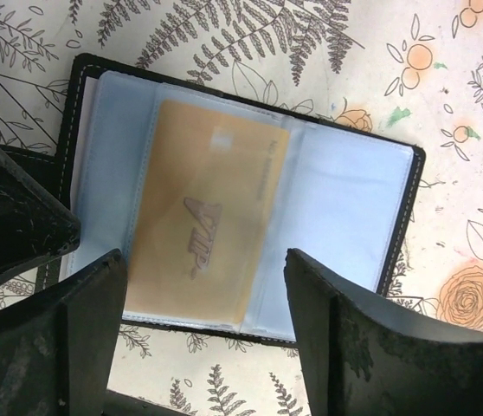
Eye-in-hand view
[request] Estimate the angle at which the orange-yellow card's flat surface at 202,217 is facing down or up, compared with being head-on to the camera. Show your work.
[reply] Normal (right, down, forward): x=0.29, y=0.16, z=-0.94
Result: 11° down
